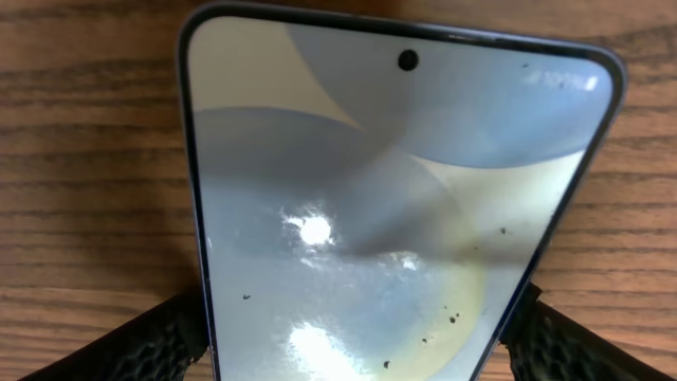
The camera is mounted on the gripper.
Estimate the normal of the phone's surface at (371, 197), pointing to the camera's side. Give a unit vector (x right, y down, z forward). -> x=-0.02, y=0.47, z=-0.88
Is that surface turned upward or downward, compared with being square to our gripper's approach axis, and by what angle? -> downward by 2 deg
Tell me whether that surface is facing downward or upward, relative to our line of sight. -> downward
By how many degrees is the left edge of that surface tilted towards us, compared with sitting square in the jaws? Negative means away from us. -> -1
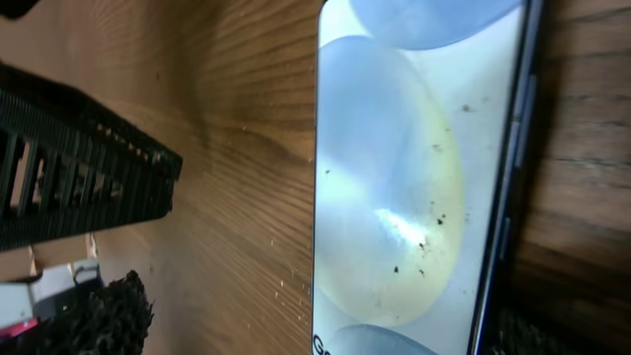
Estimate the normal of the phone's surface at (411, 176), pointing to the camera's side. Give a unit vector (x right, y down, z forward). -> x=-0.73, y=0.16, z=-0.67
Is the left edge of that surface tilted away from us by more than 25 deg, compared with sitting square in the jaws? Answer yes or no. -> yes
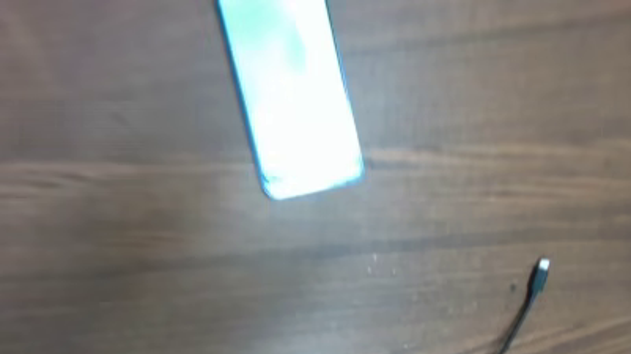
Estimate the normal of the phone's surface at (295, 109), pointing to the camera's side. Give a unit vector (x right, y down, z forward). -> x=0.13, y=0.00, z=-0.99
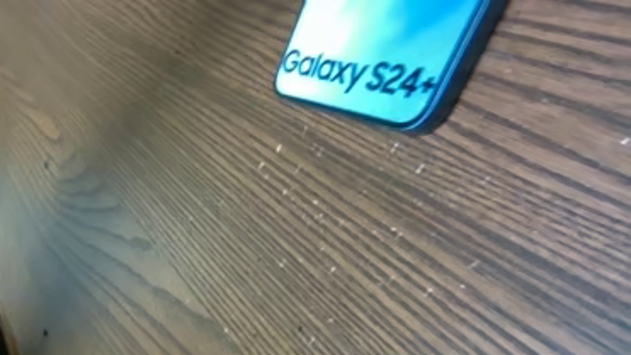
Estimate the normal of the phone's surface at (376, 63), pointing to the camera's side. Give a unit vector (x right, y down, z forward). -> x=-0.67, y=-0.23, z=-0.70
